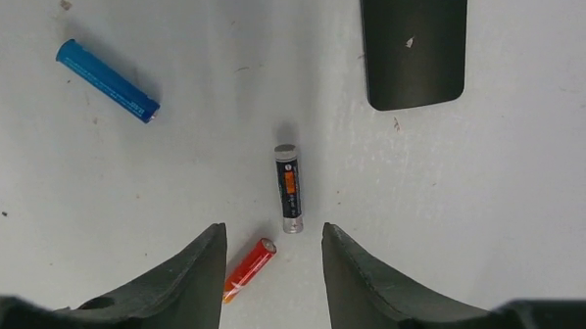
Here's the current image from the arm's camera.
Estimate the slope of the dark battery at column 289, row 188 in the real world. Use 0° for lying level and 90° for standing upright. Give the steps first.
Ends: lower column 294, row 233; upper column 285, row 144
Axis, upper to lower (right, down, forward): [0.08, 0.88, 0.47]
Up: [-0.01, 0.39, -0.92]
Result: 5°.
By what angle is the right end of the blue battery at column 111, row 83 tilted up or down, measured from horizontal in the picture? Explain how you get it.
Ends: right column 154, row 116; left column 62, row 46
Result: 37° down.
